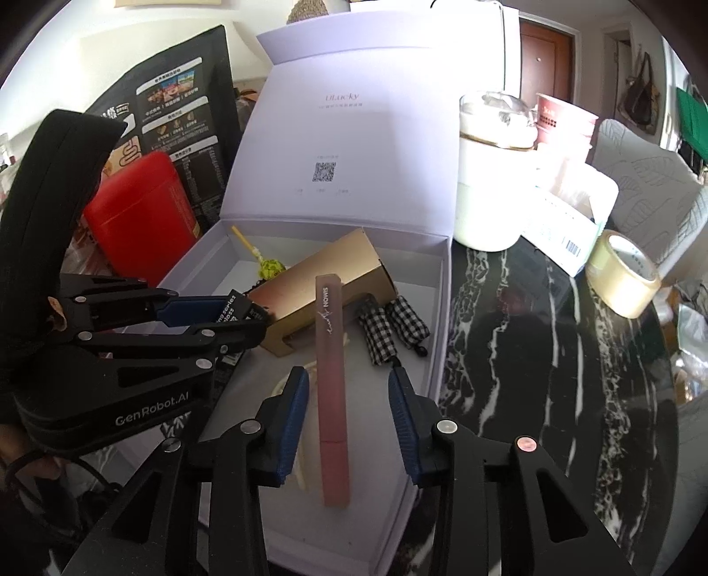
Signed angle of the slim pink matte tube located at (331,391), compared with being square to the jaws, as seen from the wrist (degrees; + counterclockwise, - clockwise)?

3

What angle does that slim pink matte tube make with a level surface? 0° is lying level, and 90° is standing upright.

26°

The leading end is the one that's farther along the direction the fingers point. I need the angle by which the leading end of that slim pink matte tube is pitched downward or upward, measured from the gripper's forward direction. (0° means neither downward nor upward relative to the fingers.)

59° up

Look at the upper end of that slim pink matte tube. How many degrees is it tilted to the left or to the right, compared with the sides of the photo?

2° left

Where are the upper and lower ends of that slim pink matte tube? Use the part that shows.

(328,274) and (336,507)

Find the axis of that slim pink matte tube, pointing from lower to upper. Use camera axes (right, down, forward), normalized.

(-0.04, -0.95, 0.32)

